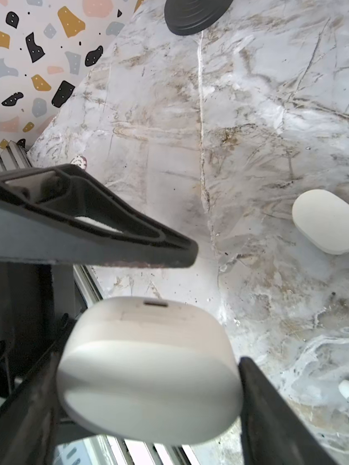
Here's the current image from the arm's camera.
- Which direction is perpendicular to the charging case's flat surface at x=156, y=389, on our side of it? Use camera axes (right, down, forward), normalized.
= (0.01, 0.36, -0.93)
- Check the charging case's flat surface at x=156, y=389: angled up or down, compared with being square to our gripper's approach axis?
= Up
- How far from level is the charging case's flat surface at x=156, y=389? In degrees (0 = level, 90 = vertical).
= 44°
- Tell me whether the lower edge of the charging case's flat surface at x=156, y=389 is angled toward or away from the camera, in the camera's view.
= Away
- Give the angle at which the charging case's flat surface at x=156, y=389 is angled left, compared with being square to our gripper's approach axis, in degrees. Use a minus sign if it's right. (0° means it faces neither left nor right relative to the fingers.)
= 5
